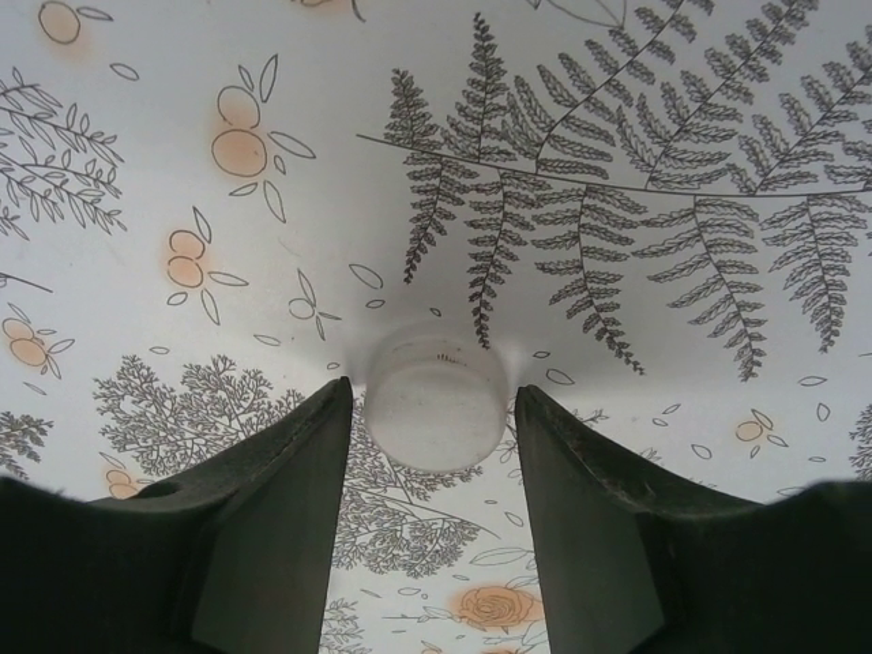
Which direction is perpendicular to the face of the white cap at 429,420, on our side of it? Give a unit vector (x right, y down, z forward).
[0.00, 0.45, -0.89]
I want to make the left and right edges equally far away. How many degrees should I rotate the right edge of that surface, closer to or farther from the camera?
turn it 1 degree farther from the camera
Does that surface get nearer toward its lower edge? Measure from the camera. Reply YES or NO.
NO
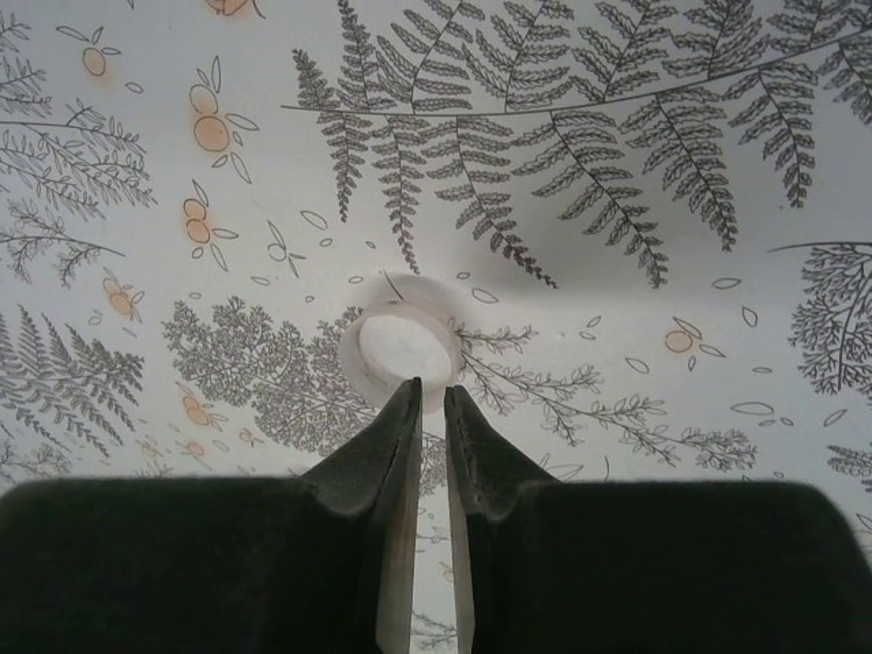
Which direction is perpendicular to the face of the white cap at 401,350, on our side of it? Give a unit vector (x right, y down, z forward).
[-0.30, 0.50, -0.81]
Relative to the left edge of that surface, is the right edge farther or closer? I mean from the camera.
closer
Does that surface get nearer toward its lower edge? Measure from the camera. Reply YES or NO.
NO
